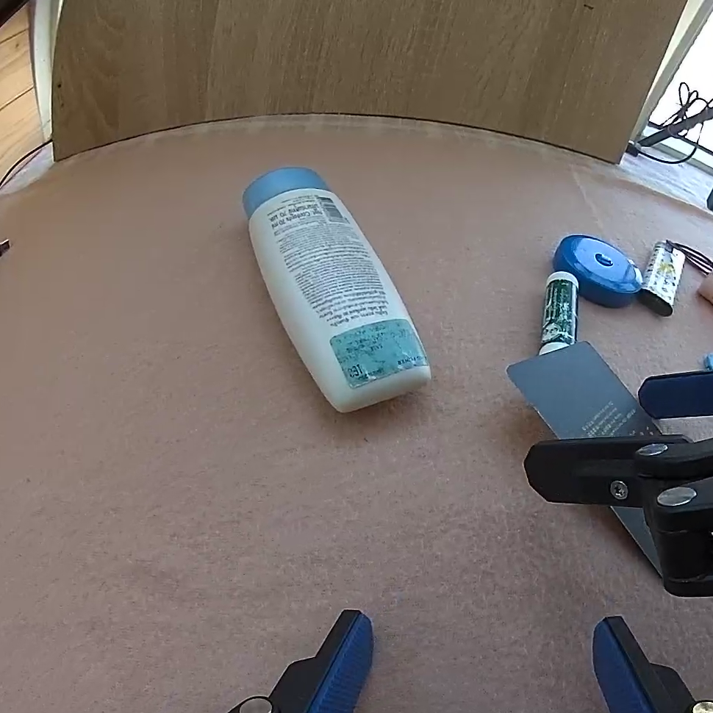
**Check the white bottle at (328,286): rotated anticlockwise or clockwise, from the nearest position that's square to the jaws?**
anticlockwise

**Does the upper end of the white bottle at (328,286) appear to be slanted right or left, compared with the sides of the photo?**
left

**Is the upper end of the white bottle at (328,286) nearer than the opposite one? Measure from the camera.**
nope

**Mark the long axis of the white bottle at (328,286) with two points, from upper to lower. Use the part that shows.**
(274,169) and (386,404)

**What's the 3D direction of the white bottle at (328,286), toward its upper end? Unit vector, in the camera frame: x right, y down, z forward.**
[-0.38, -0.76, 0.52]

